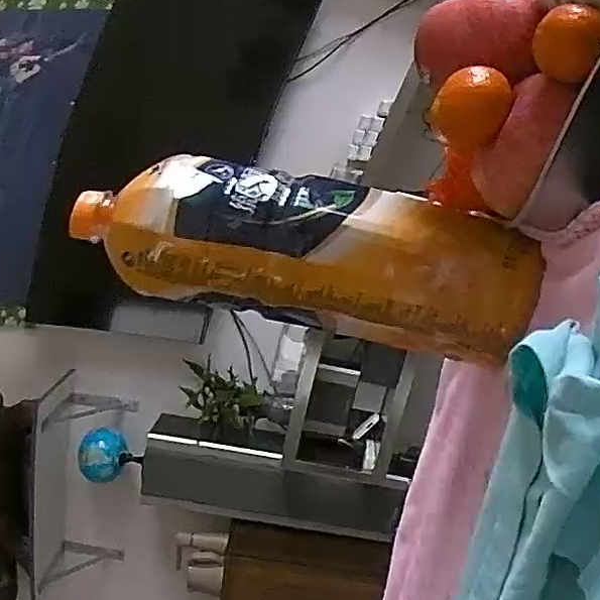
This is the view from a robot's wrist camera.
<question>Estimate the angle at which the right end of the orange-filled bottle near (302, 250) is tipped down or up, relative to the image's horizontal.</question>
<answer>13 degrees down</answer>
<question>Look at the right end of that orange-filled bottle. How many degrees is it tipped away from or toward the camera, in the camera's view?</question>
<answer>5 degrees toward the camera</answer>
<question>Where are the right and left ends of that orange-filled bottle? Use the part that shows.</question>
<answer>(532, 315) and (72, 209)</answer>
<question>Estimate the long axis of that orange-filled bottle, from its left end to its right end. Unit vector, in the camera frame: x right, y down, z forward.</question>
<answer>(0.96, 0.27, -0.06)</answer>
